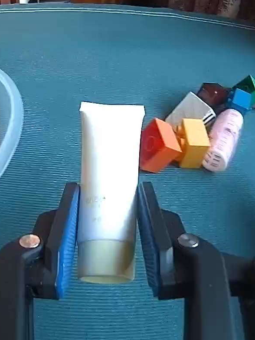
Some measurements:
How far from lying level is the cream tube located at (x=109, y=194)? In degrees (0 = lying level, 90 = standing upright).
20 deg.

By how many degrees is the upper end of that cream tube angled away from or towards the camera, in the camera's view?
Away from the camera by 13 deg.

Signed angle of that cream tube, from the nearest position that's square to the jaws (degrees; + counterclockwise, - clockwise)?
-4

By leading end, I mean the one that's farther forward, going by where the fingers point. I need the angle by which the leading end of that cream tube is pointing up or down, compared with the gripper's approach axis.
Up by 48 deg.

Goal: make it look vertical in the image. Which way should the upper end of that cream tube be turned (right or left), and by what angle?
Turn it left by 3 deg.

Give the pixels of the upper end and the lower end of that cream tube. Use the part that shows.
(x=114, y=103) and (x=104, y=283)

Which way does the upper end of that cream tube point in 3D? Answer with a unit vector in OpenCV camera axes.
(0.03, -0.96, 0.29)

